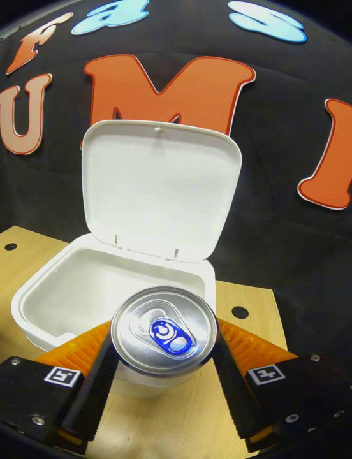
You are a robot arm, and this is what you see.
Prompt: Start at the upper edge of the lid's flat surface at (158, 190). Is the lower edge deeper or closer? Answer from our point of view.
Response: deeper

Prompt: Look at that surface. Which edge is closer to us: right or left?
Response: right

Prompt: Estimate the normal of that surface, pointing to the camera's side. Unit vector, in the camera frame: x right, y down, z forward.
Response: x=-0.23, y=0.47, z=-0.85

